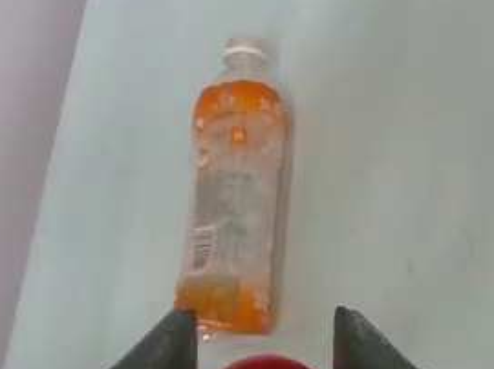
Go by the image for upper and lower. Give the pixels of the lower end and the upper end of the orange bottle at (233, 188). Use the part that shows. (220, 336) and (248, 36)
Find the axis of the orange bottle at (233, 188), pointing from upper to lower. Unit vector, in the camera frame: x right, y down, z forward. x=-0.08, y=0.95, z=-0.31
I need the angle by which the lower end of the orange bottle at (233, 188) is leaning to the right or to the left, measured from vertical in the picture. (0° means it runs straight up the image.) 5° to the left
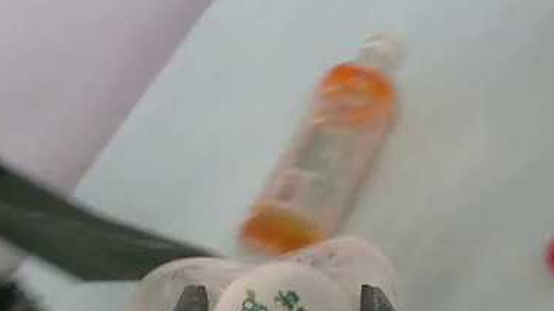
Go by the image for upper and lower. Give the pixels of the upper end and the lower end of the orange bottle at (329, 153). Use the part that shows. (390, 38) and (271, 262)
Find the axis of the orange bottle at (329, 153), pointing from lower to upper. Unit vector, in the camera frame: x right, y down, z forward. x=0.47, y=-0.83, z=0.31
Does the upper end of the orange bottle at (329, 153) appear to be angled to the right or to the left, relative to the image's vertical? to the right
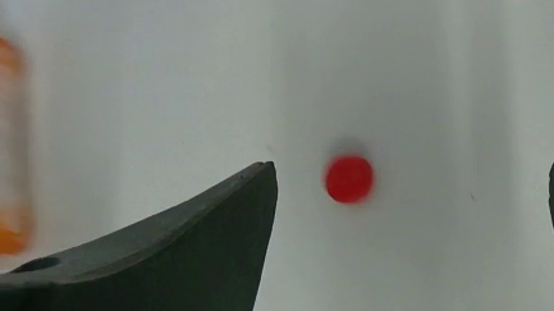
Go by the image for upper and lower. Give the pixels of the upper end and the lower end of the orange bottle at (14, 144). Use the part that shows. (10, 37) and (18, 253)
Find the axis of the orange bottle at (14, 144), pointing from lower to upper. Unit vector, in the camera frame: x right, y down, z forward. x=-0.14, y=-0.98, z=0.16
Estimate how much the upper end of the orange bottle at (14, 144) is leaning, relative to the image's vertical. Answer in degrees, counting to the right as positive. -2
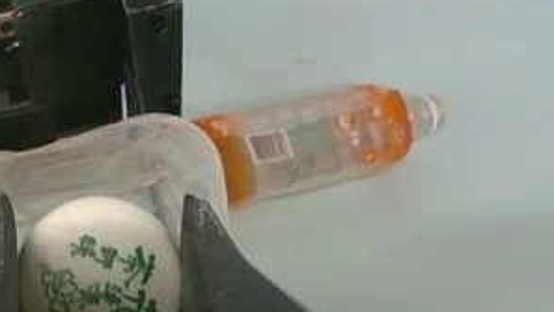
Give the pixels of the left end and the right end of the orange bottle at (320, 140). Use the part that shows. (206, 169) and (442, 109)
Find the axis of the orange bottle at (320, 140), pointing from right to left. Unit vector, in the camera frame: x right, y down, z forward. x=-0.87, y=0.23, z=-0.44
